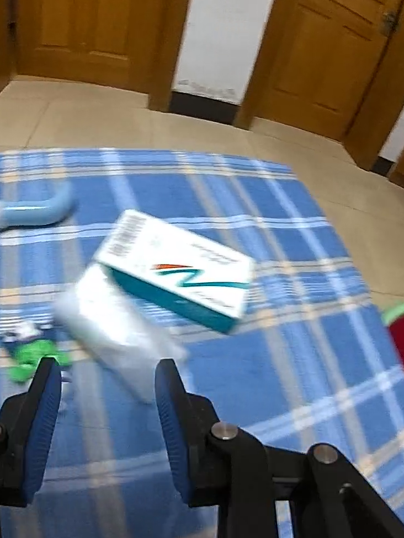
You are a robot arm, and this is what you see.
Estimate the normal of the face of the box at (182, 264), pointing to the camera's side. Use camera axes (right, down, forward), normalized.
(0.29, -0.60, -0.75)
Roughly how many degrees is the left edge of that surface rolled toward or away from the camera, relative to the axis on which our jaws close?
Toward the camera by 4°.
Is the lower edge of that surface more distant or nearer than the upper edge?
Nearer.
